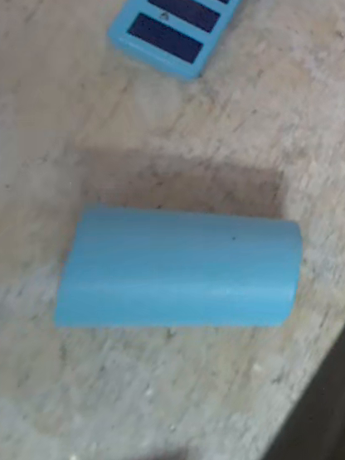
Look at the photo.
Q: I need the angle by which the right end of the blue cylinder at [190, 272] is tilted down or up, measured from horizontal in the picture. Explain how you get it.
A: Ends: right [300, 274]; left [62, 270]
Result: down by 1°
